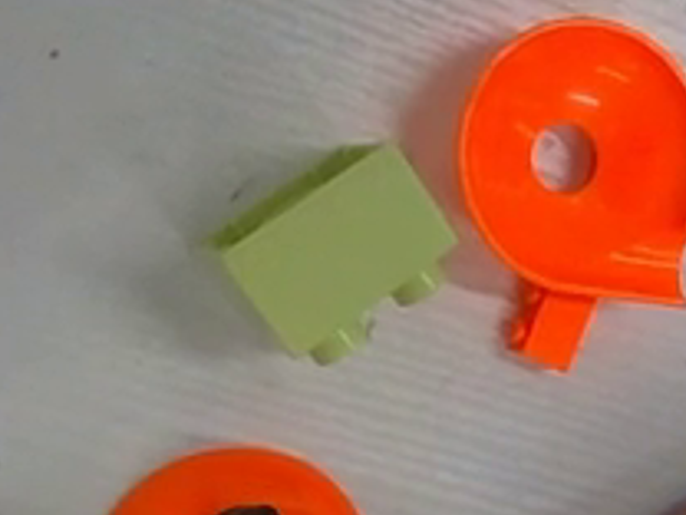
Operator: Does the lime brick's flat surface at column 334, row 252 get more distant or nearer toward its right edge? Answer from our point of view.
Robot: More distant
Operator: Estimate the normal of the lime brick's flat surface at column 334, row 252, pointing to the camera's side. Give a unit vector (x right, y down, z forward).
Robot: [0.21, 0.05, -0.98]
